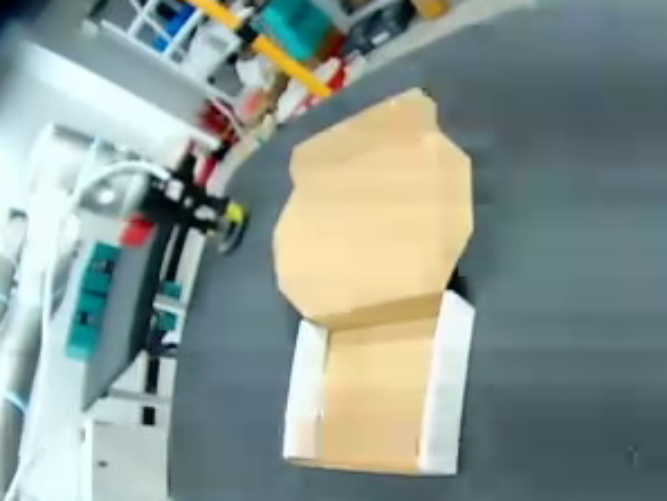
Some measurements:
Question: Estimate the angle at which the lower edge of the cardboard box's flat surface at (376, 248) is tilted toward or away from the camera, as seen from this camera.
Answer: 0 deg

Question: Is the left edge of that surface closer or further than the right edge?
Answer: further

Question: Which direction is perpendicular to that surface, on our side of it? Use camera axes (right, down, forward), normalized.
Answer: x=-0.75, y=0.01, z=-0.66

